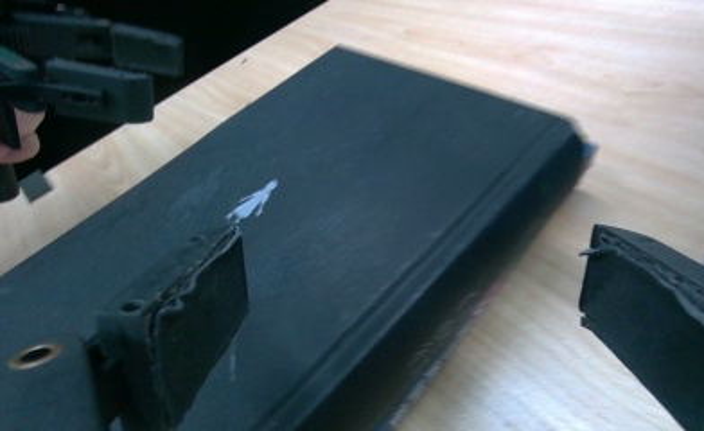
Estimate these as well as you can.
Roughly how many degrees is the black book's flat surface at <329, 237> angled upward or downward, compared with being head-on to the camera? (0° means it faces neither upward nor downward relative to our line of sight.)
37 degrees up
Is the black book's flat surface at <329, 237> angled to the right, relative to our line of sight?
No
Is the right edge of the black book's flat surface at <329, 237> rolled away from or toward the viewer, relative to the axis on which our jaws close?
Toward
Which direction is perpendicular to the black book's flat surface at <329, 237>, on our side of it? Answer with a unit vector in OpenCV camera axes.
x=-0.26, y=-0.62, z=-0.74
